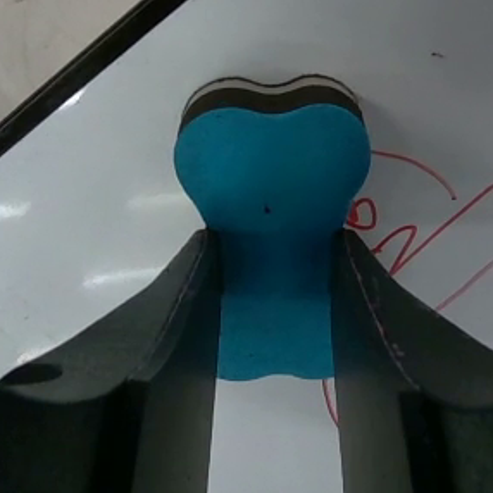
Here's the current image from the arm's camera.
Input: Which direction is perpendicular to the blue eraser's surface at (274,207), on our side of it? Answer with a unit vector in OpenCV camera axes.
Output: x=0.04, y=0.57, z=-0.82
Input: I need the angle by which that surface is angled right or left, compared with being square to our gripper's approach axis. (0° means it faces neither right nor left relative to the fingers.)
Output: right by 5°
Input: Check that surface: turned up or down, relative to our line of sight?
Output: down
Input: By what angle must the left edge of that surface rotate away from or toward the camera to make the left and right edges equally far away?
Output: turn it away from the camera by 5°
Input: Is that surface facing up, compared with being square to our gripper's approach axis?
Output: yes
